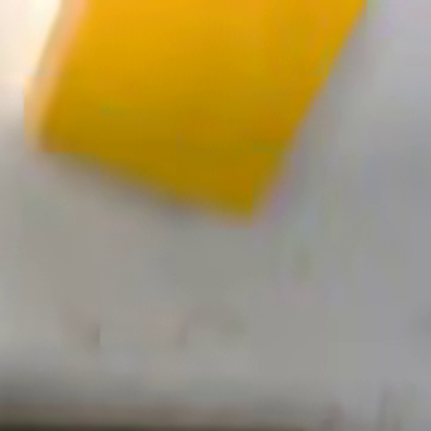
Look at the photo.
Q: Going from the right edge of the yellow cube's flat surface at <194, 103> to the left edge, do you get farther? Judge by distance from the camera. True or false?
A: False.
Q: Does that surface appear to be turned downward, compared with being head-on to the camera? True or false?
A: True.
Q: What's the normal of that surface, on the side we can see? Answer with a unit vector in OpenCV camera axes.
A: x=0.16, y=0.36, z=-0.92
